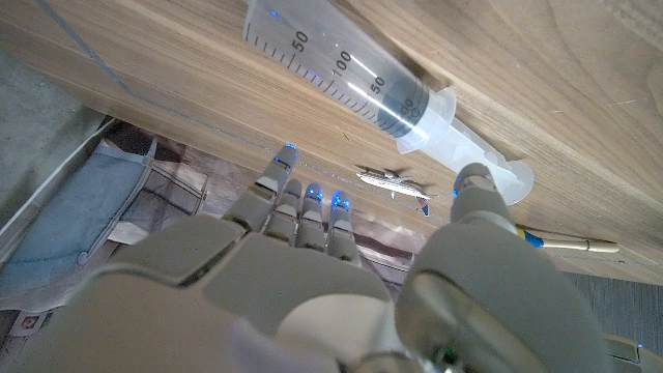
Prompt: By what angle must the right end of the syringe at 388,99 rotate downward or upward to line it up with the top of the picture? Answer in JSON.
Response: {"turn": "up", "degrees": 32}

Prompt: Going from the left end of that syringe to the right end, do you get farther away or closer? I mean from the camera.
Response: farther away

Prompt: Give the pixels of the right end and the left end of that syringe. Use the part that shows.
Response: 532,188 and 246,10

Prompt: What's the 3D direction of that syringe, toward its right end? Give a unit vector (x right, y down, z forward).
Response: x=0.87, y=0.30, z=0.40

